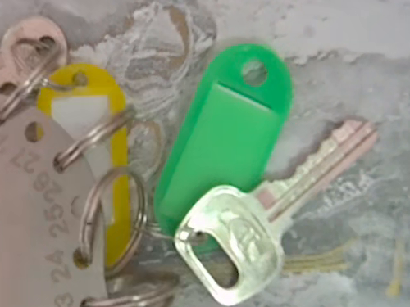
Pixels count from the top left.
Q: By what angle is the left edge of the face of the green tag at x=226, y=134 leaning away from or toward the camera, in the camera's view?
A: 7° toward the camera
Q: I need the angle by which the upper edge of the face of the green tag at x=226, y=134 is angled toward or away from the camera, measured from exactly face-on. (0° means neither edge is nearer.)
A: 6° away from the camera
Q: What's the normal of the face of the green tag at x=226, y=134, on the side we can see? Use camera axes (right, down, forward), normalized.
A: (0.09, -0.06, -0.99)
